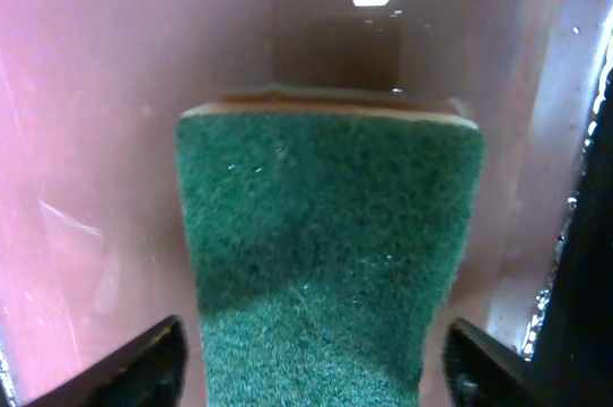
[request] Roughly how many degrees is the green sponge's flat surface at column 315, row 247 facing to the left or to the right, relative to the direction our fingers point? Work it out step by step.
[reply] Normal (right, down, forward): [-0.10, 0.36, -0.93]
Fingers: [0.03, -0.42, 0.91]
Result: left by 4 deg
